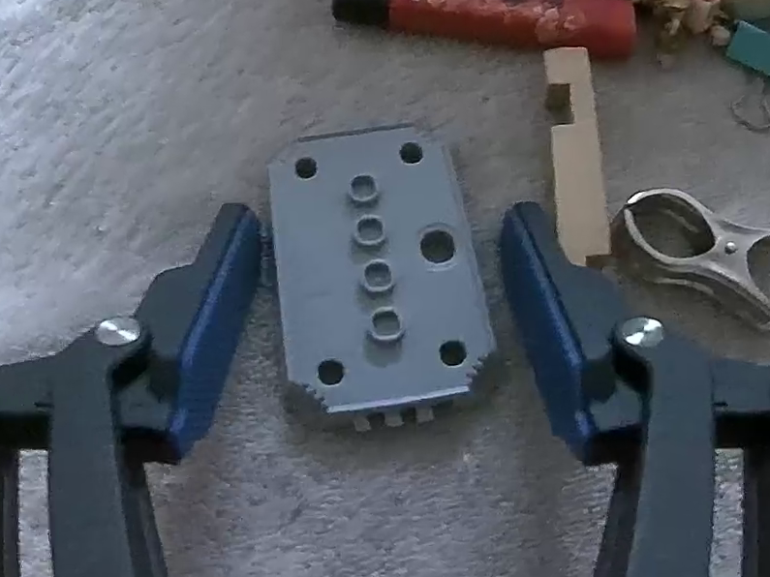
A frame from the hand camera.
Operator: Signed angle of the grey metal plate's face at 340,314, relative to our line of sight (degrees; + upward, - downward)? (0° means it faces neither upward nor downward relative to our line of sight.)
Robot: 15
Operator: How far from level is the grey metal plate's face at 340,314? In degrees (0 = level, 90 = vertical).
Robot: 1 deg
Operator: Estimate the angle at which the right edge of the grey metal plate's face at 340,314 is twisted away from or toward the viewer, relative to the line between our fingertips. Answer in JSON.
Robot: {"direction": "toward", "degrees": 2}
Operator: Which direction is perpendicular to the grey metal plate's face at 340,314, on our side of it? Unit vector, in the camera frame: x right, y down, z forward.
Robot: (-0.01, -0.30, -0.95)
